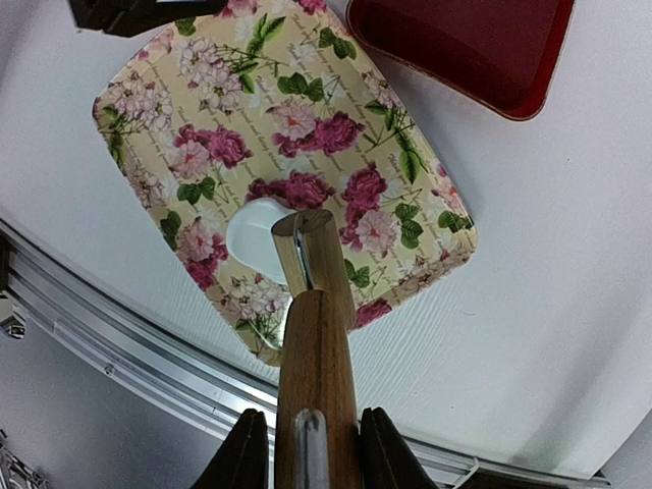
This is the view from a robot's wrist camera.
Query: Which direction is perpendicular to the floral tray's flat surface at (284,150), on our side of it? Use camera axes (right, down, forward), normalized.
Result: [-0.06, 0.23, -0.97]
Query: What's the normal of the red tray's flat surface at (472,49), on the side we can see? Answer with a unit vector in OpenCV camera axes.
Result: [-0.07, 0.25, -0.97]
